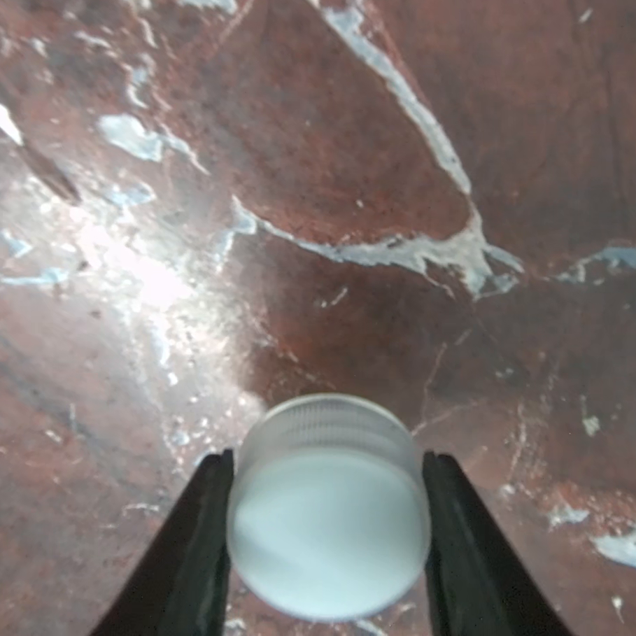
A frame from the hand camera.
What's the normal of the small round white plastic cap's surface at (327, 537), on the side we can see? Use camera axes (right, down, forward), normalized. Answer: (-0.01, 0.39, -0.92)
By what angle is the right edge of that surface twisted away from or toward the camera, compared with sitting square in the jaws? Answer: 1 deg away
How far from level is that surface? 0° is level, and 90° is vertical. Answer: 6 deg
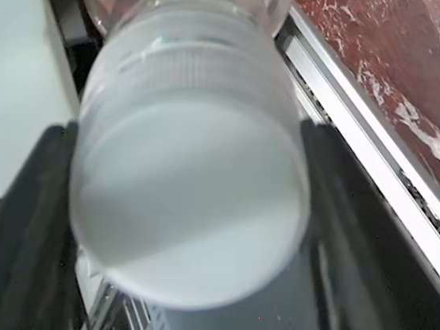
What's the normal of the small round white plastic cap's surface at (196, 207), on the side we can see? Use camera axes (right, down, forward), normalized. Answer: (0.05, 0.55, -0.83)
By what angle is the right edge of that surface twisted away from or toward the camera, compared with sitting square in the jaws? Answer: 1 deg away
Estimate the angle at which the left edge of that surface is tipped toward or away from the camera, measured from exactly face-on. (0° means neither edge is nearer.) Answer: 1 deg toward
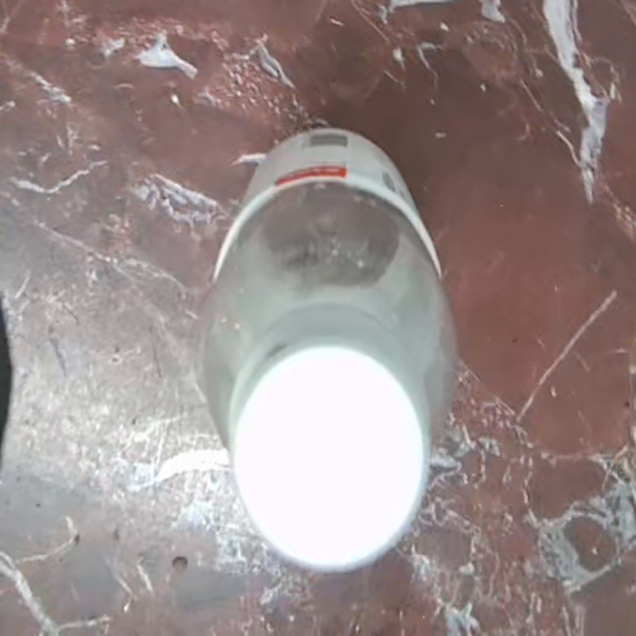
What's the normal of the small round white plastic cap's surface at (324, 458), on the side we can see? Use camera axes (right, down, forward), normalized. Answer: (-0.02, 0.27, -0.96)
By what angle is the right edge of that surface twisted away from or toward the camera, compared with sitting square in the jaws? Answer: 1 deg toward
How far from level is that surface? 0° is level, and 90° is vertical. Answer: 2 deg
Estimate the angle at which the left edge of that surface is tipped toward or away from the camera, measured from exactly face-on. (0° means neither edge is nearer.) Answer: 1 deg away
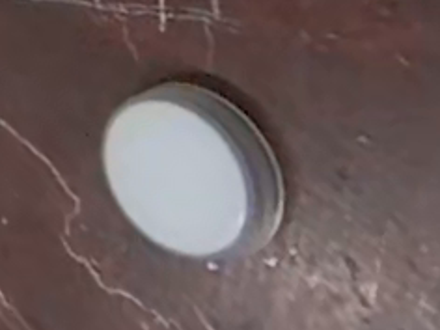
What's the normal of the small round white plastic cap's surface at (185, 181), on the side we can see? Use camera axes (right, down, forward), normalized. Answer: (-0.47, 0.19, -0.86)
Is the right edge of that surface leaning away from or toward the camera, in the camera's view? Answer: toward
